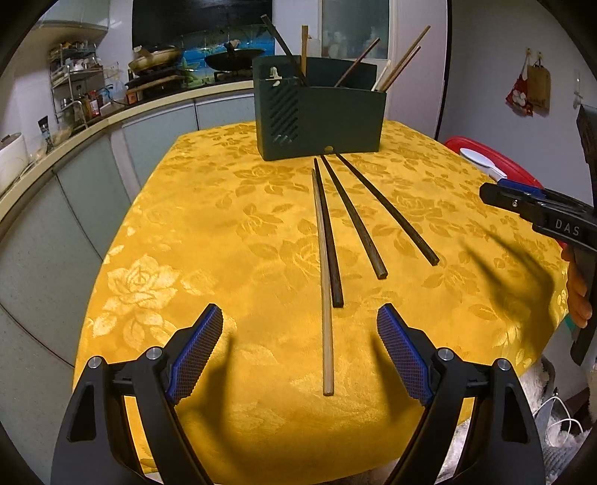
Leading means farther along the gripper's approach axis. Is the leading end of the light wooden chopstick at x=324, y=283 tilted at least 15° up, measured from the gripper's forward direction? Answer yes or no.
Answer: Yes
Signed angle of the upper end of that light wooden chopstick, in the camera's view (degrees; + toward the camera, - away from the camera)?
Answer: -49
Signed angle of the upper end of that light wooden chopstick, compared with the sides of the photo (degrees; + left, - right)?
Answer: 4
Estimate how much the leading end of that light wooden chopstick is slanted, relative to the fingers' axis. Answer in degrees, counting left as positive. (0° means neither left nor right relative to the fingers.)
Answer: -2
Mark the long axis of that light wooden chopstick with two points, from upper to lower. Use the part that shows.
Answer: x=315, y=169 and x=330, y=395
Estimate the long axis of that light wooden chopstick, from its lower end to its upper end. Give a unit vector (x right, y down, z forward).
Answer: [0.02, -0.68, 0.73]
